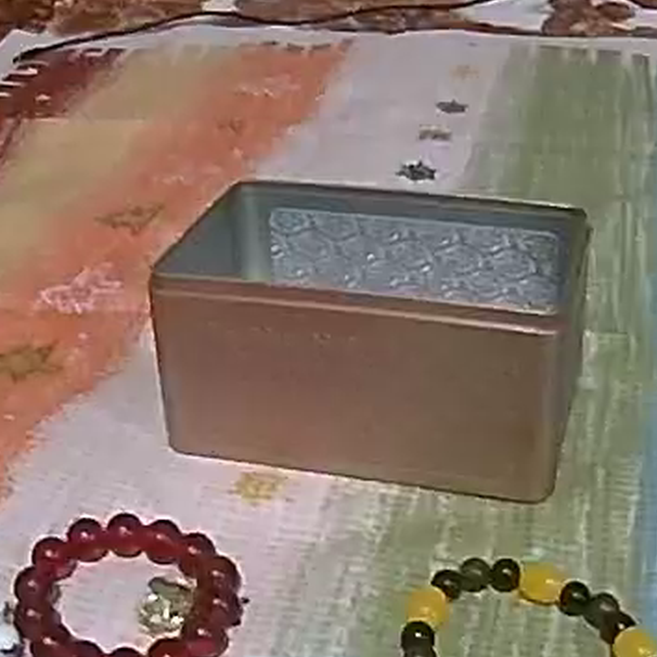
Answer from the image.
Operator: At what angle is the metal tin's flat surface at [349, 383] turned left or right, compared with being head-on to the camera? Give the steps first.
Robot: Normal (right, down, forward): (-0.30, 0.46, -0.84)
Result: left by 19 degrees
